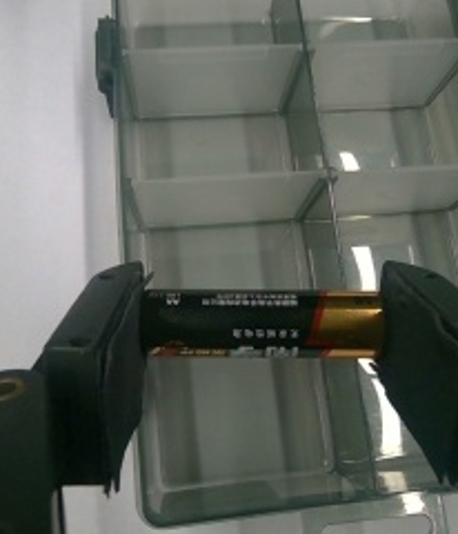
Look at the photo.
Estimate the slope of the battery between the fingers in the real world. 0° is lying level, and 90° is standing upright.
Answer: 3°
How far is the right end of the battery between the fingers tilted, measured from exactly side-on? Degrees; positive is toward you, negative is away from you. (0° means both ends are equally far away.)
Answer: -5
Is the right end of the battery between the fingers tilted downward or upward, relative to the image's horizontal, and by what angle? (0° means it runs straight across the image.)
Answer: 1° down
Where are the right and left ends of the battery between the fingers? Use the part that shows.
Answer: column 383, row 324 and column 140, row 321
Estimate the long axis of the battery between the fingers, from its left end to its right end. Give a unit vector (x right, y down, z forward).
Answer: (1.00, 0.01, 0.02)
